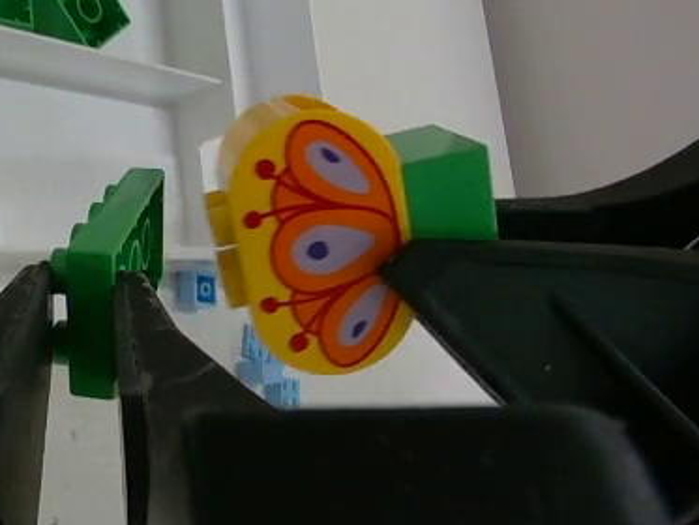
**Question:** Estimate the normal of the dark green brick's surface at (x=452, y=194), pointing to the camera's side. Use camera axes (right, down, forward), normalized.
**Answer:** (0.24, 0.26, -0.94)

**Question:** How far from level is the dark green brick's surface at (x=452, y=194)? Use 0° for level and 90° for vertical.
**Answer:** 51°

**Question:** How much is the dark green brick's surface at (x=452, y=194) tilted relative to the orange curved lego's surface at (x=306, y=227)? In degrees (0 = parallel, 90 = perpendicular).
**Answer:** 1°

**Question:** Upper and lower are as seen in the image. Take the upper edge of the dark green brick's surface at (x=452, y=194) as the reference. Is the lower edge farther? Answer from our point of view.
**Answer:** yes

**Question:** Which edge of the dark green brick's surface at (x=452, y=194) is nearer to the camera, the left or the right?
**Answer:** the left edge

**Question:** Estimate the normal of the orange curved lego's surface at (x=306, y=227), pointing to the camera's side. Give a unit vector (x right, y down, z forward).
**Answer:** (0.26, 0.27, -0.93)

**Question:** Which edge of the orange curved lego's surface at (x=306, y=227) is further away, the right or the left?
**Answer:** the right edge

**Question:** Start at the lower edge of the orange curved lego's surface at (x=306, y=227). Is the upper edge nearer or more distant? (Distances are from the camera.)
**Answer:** nearer

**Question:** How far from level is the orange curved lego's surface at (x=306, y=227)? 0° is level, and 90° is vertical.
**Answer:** 50°

